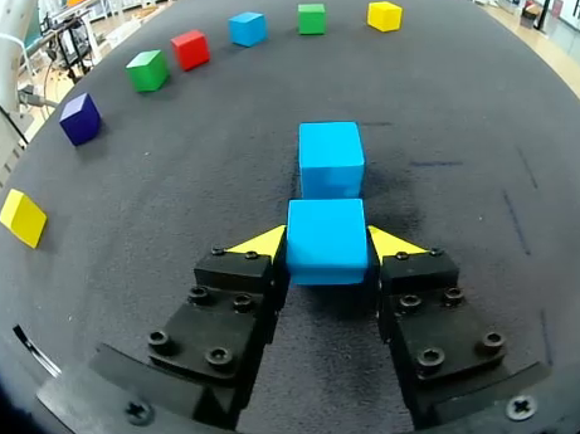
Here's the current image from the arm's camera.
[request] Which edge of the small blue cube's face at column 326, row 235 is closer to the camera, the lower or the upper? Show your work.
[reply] Normal (right, down, forward): x=-0.16, y=-0.52, z=-0.84
Result: the lower edge
